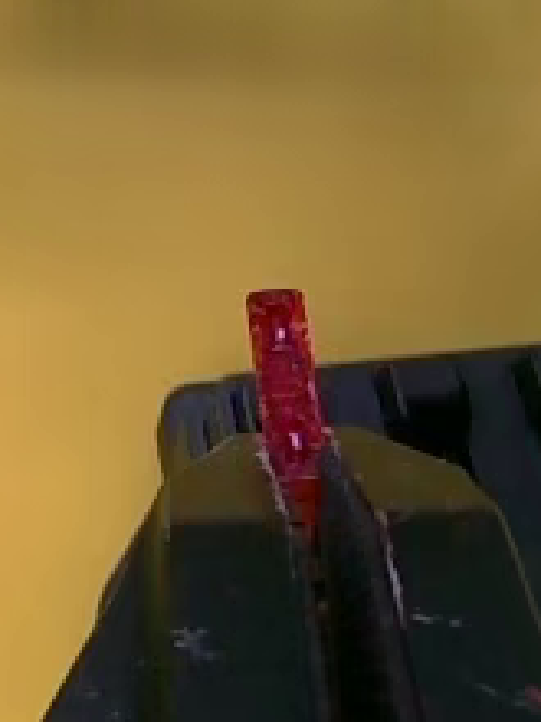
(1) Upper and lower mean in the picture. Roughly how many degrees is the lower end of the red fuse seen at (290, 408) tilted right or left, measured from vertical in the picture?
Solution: 7 deg right
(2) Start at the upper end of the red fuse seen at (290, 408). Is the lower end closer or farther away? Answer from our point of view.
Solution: closer
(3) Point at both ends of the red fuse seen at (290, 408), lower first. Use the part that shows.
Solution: (306, 530) and (275, 287)
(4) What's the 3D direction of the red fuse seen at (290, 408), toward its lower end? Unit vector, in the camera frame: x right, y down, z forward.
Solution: [0.05, 0.47, -0.88]
